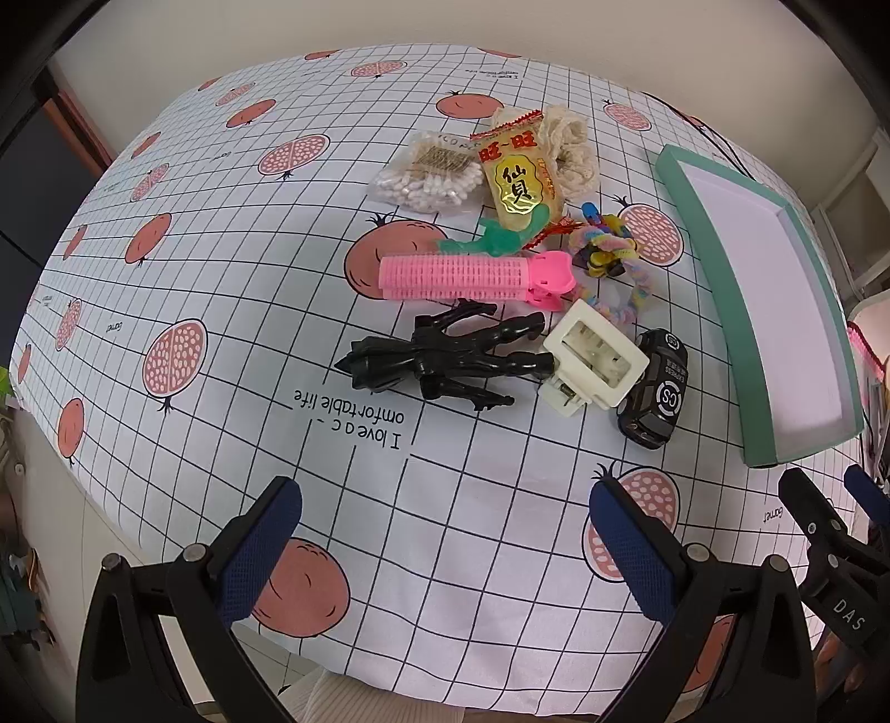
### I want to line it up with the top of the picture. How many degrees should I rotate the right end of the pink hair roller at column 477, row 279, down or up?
turn it up by 2 degrees

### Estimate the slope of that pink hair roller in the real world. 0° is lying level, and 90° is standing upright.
3 degrees

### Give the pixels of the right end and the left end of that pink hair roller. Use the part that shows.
column 575, row 285 and column 377, row 278

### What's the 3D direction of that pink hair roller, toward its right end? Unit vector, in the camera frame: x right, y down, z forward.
[1.00, 0.04, -0.08]

